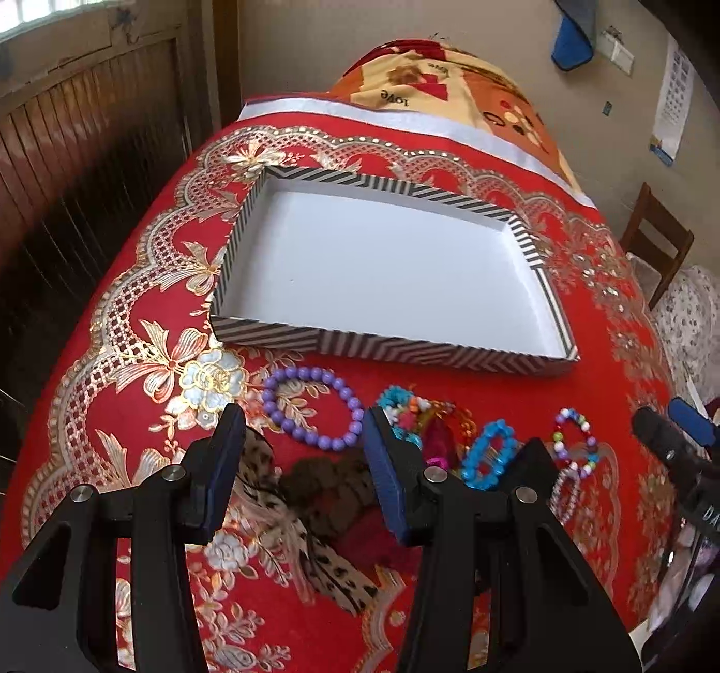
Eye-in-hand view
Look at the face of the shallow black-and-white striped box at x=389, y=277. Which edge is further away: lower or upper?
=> The upper edge.
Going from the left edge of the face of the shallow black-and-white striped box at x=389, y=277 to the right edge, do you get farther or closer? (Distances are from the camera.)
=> Farther.
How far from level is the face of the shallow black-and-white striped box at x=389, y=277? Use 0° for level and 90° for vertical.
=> 1 deg.
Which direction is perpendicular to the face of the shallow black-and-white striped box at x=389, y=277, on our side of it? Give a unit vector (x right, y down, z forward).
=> (0.20, -0.52, -0.83)
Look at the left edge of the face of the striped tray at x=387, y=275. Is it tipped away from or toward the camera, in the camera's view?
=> Toward the camera.
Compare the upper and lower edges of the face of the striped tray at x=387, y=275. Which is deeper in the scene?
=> The upper edge.
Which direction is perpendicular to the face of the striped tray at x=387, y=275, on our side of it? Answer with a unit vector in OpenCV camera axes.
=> (0.20, -0.52, -0.83)
